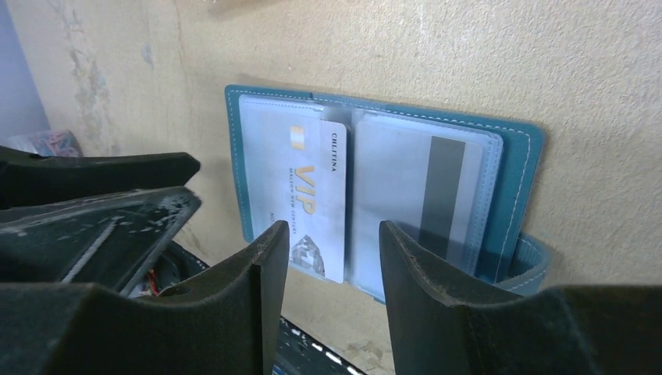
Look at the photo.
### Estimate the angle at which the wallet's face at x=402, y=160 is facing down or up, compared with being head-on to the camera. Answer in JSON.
{"direction": "down", "degrees": 14}

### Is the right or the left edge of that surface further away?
Left

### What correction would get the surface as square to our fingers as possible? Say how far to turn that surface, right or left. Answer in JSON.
{"turn": "right", "degrees": 38}

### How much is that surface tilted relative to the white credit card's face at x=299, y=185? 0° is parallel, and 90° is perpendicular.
3 degrees

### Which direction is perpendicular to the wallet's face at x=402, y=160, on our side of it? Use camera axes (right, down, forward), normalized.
(-0.57, 0.29, -0.77)

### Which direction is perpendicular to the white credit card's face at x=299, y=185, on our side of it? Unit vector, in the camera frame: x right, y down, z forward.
(-0.61, 0.31, -0.73)

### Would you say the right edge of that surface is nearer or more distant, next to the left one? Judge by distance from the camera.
Nearer

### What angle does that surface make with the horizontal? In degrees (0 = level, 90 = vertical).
2 degrees

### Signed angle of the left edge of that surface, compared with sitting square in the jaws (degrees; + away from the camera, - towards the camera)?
37

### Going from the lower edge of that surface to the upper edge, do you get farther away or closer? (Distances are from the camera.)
Closer

